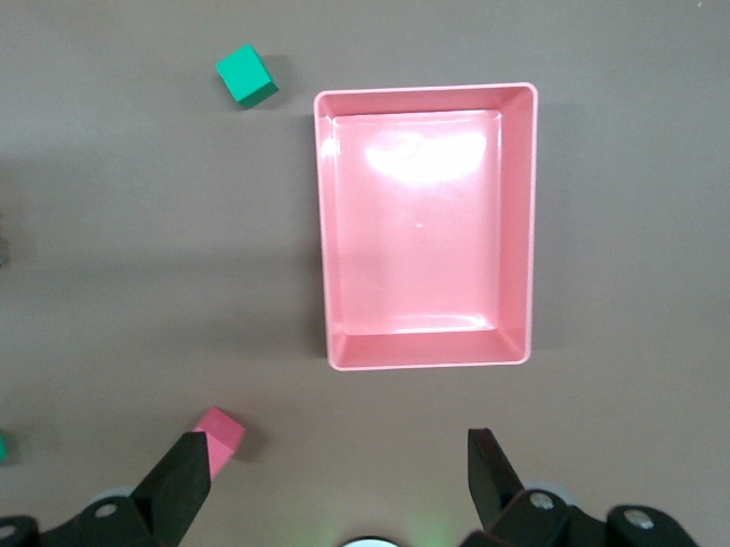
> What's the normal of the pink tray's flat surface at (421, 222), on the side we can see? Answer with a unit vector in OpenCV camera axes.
(-0.02, 0.21, -0.98)
